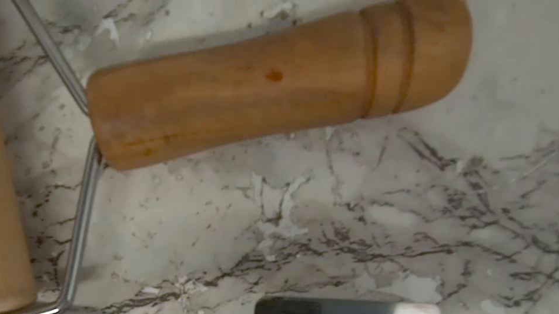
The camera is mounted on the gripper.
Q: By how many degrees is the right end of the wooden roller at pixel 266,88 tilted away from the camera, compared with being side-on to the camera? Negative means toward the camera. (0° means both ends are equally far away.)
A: 7
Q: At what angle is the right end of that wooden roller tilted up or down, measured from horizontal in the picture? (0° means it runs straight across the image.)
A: 13 degrees up.
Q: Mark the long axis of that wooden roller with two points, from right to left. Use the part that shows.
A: 471,42 and 93,127
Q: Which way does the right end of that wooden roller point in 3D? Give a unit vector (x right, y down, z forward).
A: x=0.98, y=-0.15, z=0.12
